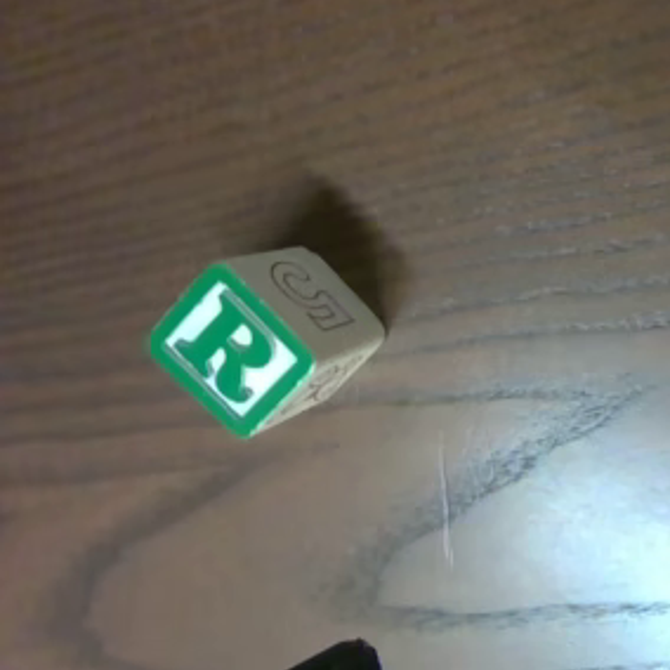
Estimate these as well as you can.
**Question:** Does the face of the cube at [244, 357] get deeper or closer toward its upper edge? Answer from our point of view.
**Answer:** closer

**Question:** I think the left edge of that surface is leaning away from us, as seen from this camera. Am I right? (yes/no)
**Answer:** yes

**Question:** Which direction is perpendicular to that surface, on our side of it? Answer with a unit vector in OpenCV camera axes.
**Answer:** x=-0.52, y=0.21, z=-0.83

